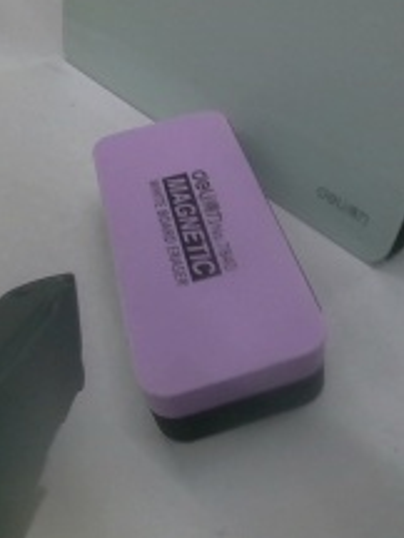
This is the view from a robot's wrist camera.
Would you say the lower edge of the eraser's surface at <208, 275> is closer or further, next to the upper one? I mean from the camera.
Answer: closer
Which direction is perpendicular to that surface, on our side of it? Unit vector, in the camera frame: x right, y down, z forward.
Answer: [-0.15, -0.63, -0.76]
